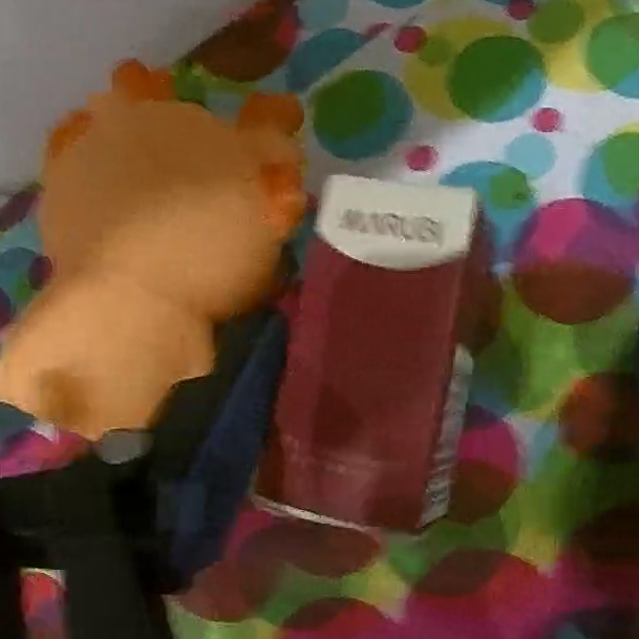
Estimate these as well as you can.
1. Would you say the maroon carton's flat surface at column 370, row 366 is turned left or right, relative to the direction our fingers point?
left
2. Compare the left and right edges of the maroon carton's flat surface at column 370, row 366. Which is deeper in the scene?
left
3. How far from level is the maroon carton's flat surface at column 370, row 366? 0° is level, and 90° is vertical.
1 degree
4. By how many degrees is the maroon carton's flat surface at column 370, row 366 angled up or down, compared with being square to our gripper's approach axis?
42 degrees up
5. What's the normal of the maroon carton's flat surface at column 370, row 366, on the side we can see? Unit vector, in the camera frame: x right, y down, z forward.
[-0.33, -0.20, -0.92]
